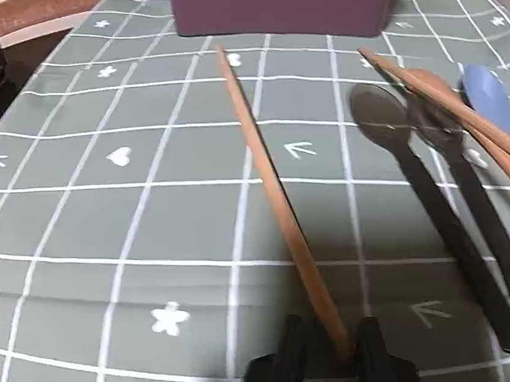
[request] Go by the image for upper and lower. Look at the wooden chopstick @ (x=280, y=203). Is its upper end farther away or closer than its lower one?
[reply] Farther away
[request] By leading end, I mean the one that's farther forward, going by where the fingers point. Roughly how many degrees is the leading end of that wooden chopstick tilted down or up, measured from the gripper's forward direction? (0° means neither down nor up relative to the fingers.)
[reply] 39° up
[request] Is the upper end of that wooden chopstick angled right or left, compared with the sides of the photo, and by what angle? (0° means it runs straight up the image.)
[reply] 22° left
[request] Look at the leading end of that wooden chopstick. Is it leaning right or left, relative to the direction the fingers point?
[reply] Left
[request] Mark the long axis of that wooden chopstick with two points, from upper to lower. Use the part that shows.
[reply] (x=218, y=44) and (x=347, y=360)
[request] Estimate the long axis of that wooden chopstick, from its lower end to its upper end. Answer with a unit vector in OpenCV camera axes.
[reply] (-0.25, -0.69, 0.67)
